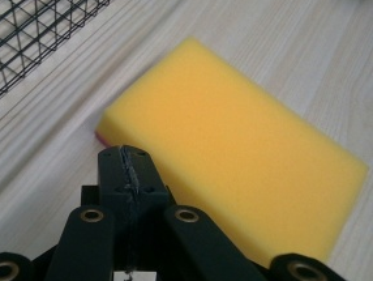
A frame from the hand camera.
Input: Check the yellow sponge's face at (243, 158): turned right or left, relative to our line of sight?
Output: right
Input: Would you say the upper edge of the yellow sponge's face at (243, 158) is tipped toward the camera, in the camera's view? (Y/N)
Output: N
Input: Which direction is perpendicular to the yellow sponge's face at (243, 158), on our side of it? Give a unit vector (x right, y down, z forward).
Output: [0.37, -0.39, -0.84]
